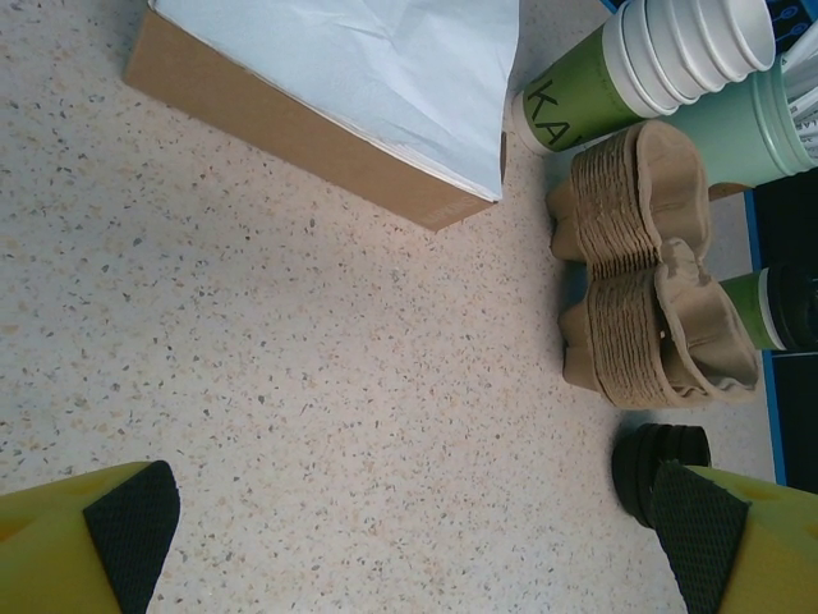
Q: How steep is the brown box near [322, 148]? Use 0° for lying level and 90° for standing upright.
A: 1 deg
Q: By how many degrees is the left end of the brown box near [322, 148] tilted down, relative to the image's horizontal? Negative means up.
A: -27
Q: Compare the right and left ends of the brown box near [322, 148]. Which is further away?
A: Right
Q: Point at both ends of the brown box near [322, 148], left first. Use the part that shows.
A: [132, 52] and [478, 227]
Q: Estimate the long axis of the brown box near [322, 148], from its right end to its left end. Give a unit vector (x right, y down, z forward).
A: (-0.79, -0.28, -0.54)
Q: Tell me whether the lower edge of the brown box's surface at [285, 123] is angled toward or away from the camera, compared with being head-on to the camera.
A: Away
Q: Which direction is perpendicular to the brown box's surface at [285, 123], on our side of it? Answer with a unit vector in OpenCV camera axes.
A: (-0.14, 0.95, -0.28)
